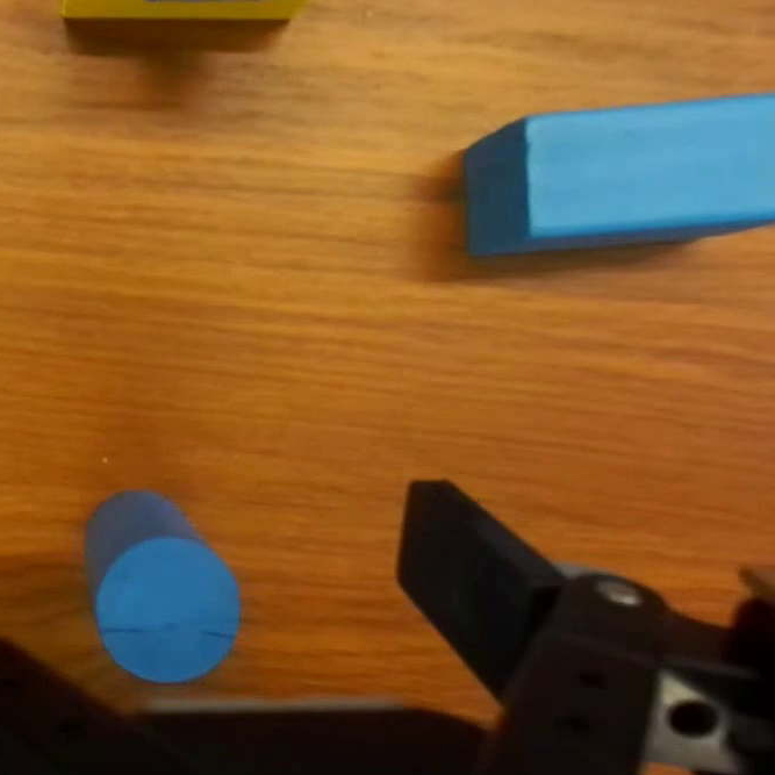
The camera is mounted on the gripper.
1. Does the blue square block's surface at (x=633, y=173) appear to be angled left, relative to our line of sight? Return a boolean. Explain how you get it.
Normal (right, down, forward): [0.34, 0.04, -0.94]
Result: False
